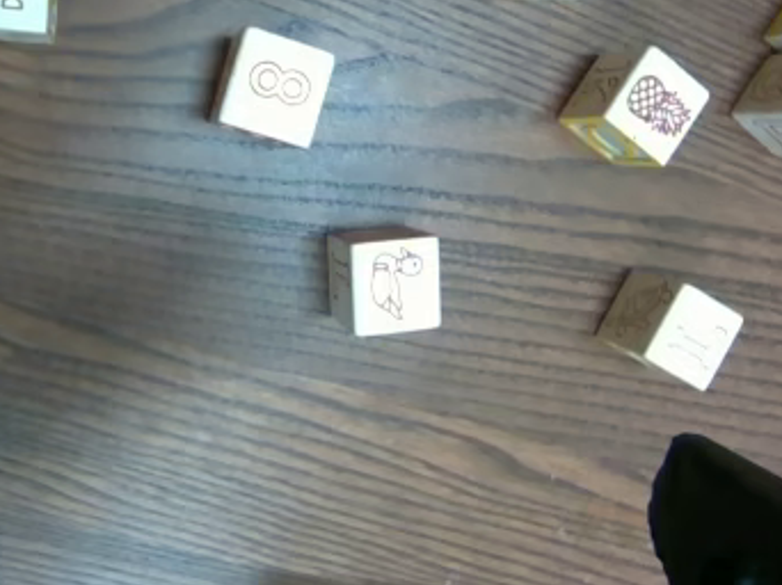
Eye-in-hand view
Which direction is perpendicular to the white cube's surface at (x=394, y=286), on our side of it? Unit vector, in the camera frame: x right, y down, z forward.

[0.33, 0.22, -0.92]

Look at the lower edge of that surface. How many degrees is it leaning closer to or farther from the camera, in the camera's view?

farther from the camera by 13°

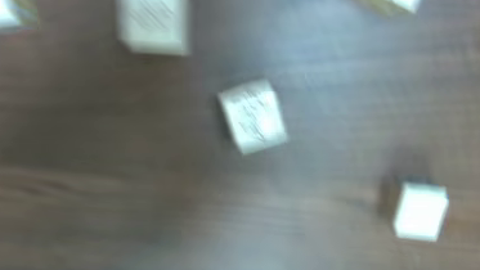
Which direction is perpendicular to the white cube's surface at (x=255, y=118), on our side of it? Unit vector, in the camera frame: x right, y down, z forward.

[0.04, 0.20, -0.98]

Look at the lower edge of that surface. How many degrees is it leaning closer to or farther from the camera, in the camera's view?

farther from the camera by 9°

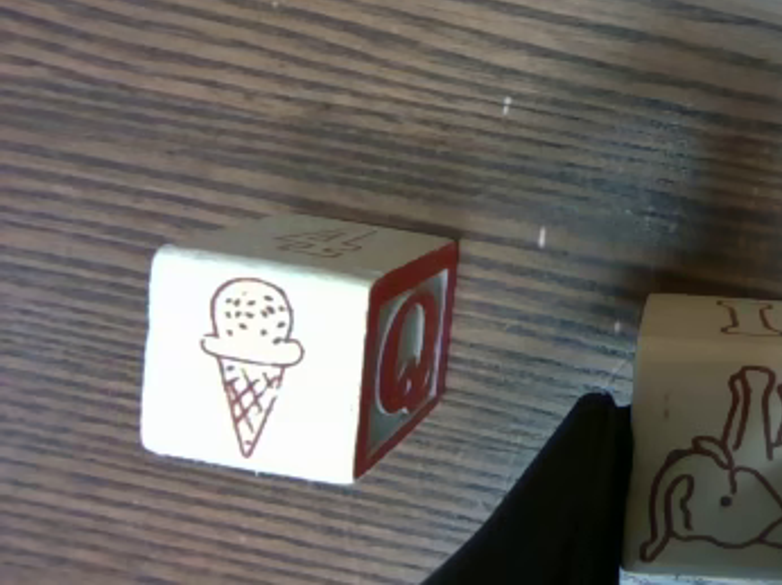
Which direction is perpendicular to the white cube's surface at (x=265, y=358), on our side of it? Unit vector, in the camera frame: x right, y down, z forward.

[-0.44, 0.22, -0.87]

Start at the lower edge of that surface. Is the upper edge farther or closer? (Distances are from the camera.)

closer

